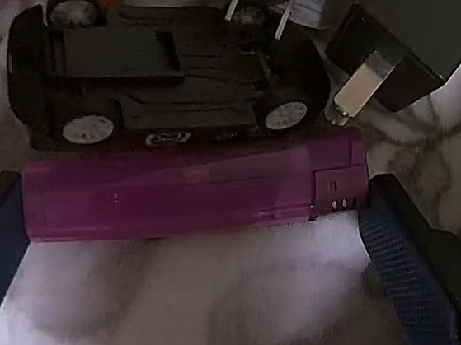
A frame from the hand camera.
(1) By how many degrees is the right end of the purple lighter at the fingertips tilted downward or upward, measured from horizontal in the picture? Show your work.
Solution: Ends: right (367, 169); left (22, 202)
Result: Up by 5°.
